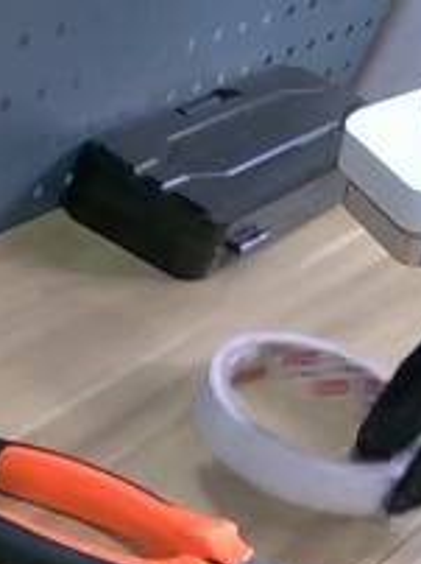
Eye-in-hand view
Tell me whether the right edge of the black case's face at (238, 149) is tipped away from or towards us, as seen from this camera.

away

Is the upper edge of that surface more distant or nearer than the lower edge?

more distant

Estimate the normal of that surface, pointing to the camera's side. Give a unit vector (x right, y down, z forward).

x=0.40, y=-0.80, z=-0.44

